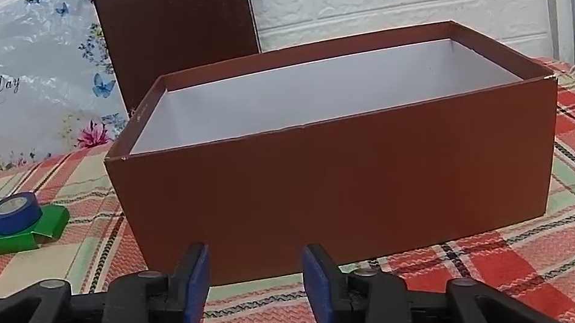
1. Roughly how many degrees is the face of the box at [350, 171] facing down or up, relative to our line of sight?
Down by 31°.
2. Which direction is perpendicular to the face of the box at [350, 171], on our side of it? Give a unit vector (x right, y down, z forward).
x=0.07, y=0.48, z=-0.87
